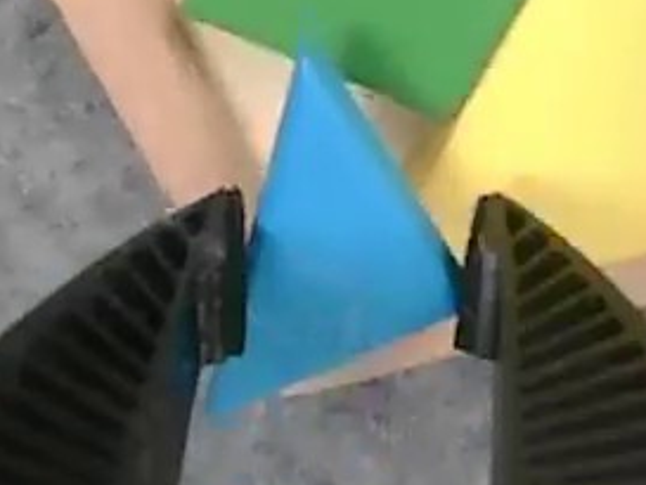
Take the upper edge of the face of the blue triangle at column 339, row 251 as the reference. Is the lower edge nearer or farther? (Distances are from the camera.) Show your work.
Normal (right, down, forward): (-0.24, 0.45, -0.86)
Result: Farther.

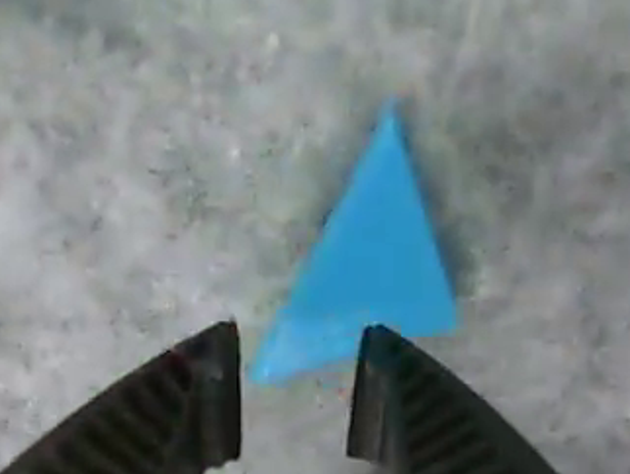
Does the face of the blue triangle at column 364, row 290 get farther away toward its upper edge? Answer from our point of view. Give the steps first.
Normal (right, down, forward): (0.00, 0.43, -0.90)
Result: No.

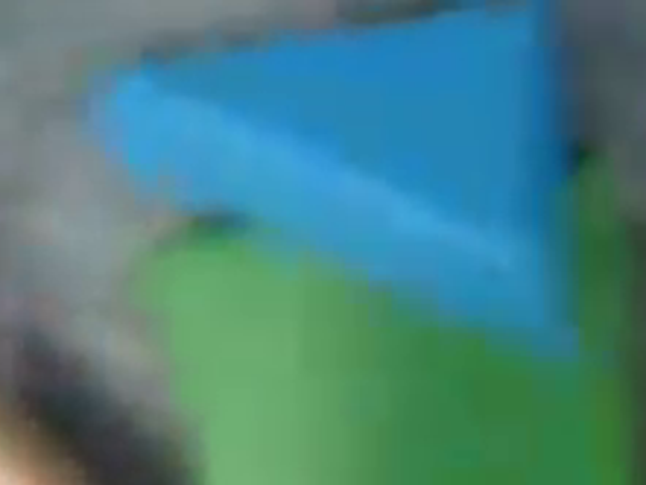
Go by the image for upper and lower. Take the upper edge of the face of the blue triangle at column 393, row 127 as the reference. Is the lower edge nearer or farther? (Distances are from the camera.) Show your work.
Normal (right, down, forward): (-0.13, -0.38, -0.92)
Result: Nearer.

